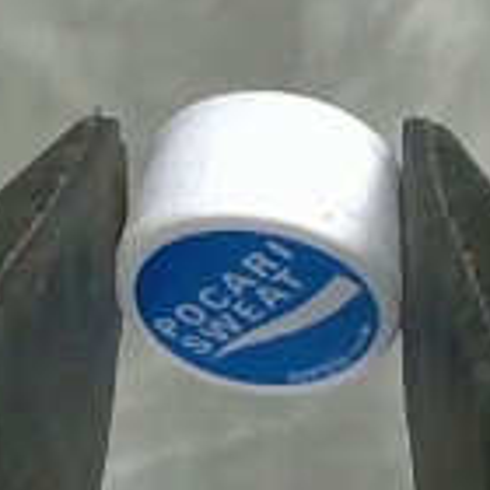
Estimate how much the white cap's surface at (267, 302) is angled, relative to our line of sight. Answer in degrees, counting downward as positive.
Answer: 56
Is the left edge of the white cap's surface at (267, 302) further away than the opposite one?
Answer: yes
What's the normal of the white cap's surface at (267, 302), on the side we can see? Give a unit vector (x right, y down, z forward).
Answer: x=-0.12, y=0.80, z=-0.59
